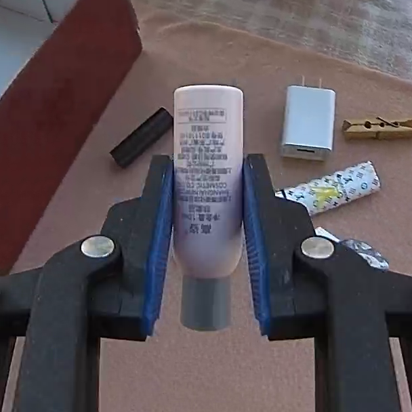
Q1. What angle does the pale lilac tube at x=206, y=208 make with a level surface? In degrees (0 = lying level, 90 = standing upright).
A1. 26°

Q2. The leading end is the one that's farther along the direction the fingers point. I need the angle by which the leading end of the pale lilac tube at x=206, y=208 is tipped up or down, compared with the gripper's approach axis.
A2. 64° up

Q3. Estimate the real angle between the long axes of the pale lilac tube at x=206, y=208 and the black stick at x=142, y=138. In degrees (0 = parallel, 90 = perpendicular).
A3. 50°

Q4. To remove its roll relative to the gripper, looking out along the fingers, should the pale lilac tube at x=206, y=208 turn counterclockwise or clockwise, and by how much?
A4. Turn it 1° clockwise

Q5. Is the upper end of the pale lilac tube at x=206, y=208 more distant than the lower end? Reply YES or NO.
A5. NO

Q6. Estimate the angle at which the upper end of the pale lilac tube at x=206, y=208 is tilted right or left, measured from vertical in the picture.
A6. 1° left

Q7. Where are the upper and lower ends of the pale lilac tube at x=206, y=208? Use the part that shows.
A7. x=204, y=84 and x=208, y=331

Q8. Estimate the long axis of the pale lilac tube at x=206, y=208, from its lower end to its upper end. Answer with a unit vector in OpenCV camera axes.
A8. [-0.01, -0.99, -0.16]

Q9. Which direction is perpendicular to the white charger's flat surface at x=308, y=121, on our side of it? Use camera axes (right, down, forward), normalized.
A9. [-0.07, -0.24, -0.97]

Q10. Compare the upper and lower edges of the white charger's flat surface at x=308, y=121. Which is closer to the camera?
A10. The lower edge

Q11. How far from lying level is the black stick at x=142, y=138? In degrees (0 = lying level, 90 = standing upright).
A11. 1°

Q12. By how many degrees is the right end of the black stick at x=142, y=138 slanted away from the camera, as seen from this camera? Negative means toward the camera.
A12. 9

